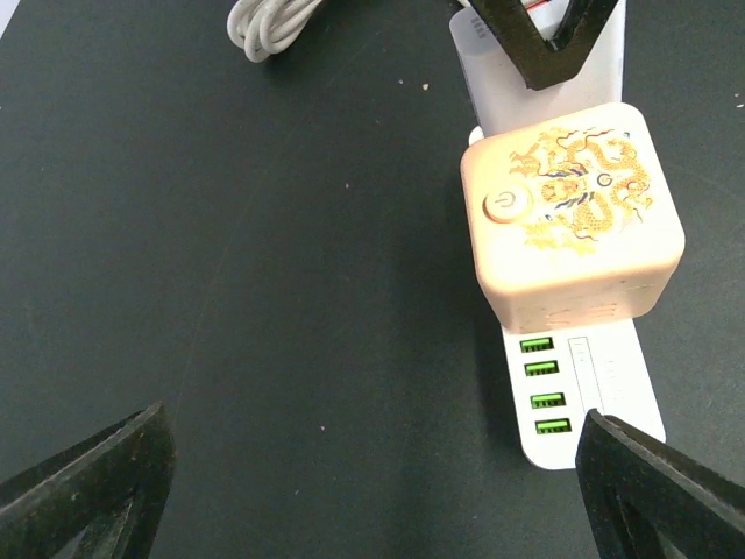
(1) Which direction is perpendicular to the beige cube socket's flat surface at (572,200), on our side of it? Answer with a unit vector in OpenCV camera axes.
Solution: x=-0.38, y=-0.32, z=-0.87
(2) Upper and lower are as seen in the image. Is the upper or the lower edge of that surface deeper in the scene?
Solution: The upper edge
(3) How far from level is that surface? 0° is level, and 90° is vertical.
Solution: 4 degrees
